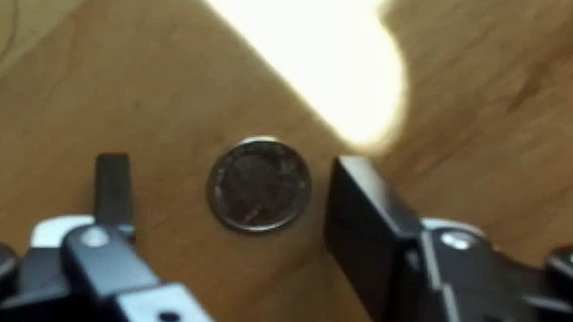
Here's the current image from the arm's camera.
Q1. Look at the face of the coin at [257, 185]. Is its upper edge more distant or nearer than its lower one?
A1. Nearer

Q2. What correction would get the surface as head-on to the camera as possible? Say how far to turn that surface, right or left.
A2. Turn it 10° left

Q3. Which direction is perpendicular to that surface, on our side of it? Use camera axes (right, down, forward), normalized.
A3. (0.20, 0.38, -0.90)

